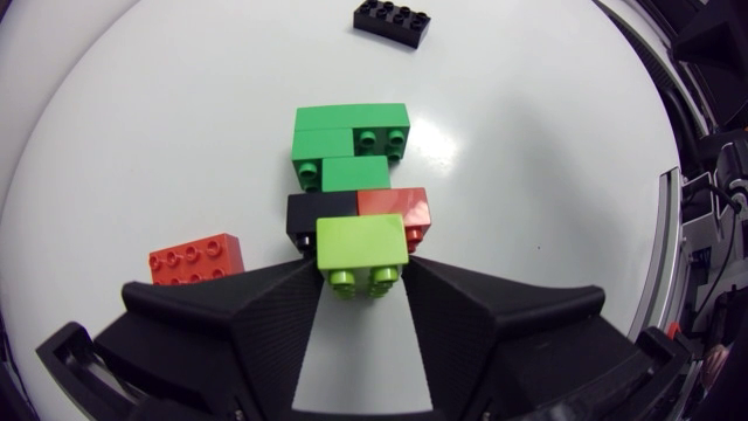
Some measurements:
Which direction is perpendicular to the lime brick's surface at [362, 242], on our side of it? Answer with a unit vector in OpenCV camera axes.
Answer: [0.05, -0.38, -0.92]
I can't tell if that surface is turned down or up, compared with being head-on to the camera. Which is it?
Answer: Up.
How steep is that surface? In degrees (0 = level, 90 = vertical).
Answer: 9°.
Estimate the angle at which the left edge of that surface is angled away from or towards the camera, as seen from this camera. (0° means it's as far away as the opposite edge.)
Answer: 1° towards.
